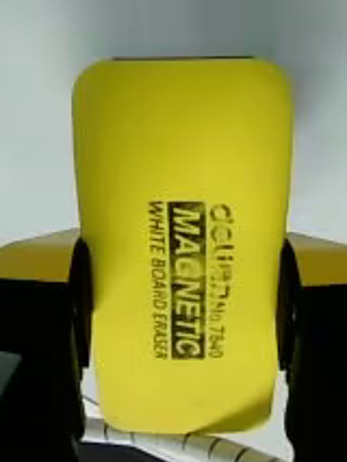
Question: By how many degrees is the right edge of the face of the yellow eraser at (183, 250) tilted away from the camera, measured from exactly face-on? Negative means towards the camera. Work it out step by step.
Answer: Normal (right, down, forward): [-0.02, 0.35, -0.94]
Result: 0

